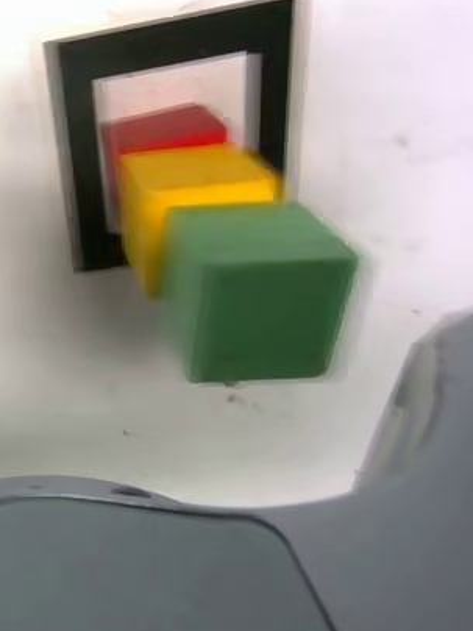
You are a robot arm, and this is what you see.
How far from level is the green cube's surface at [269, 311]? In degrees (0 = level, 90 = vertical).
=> 2 degrees
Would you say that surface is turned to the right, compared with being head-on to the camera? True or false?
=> true
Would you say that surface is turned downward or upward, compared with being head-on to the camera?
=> downward
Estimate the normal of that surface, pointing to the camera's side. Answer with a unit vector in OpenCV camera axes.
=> (0.29, 0.54, -0.79)
